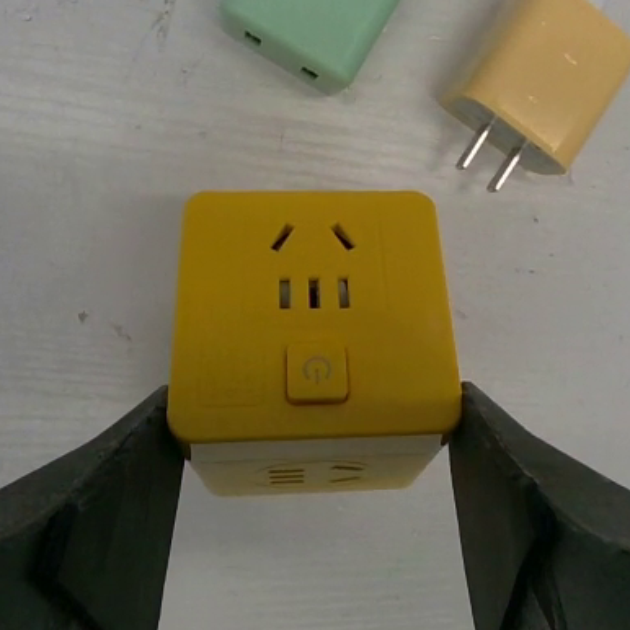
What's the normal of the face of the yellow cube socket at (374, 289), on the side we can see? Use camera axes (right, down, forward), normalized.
[0.04, -0.38, -0.93]
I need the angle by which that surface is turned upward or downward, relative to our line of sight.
upward by 25 degrees
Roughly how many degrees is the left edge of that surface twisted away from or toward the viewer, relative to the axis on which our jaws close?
toward the viewer by 5 degrees
